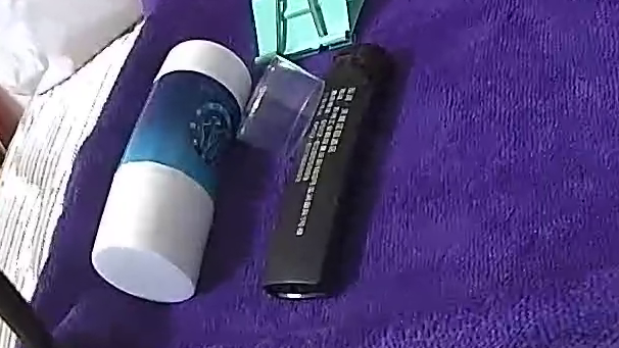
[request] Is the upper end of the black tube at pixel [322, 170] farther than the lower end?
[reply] Yes
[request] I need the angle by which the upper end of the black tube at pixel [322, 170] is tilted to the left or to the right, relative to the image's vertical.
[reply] Right by 16°
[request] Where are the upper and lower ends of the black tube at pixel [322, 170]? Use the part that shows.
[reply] [364, 42] and [291, 301]
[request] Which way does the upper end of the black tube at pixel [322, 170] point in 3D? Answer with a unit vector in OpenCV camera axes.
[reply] (0.24, -0.83, 0.51)
